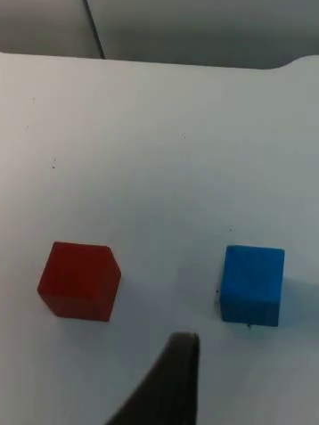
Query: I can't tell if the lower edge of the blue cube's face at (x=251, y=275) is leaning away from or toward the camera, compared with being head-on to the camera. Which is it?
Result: Toward.
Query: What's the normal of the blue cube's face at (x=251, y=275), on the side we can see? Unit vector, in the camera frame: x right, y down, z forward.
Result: x=-0.16, y=-0.56, z=-0.81
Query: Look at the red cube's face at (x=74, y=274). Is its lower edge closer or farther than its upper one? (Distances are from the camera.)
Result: Closer.
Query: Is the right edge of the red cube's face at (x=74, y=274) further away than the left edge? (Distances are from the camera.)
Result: No.
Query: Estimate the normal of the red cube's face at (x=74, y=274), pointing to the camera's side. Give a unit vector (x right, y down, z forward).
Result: x=-0.15, y=-0.56, z=-0.81
